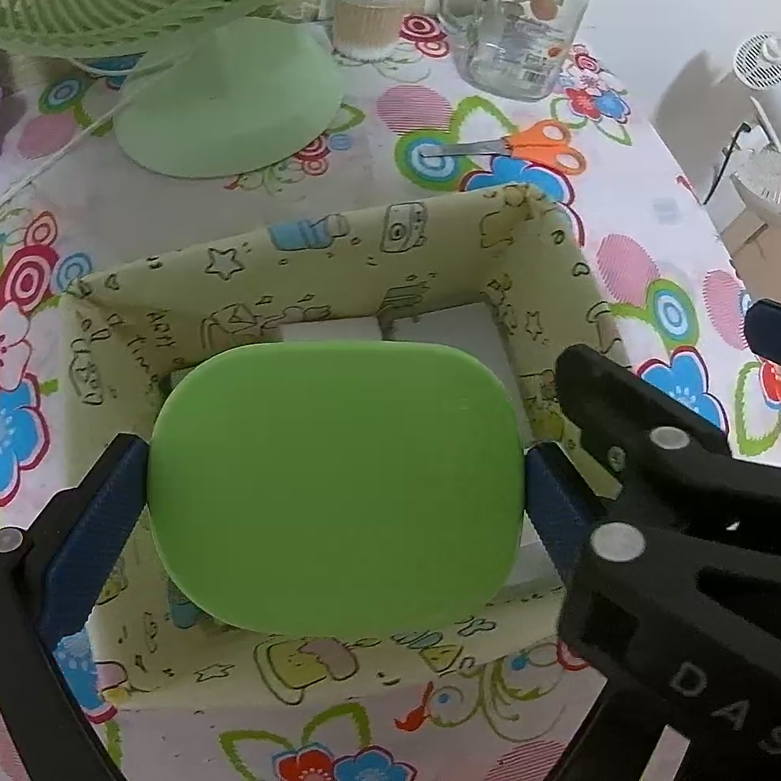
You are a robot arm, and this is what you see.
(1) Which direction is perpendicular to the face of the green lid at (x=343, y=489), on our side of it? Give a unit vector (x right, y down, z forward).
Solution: (0.11, -0.07, -0.99)
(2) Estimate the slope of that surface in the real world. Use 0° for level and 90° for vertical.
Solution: 11°
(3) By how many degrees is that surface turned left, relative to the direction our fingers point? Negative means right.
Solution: 1
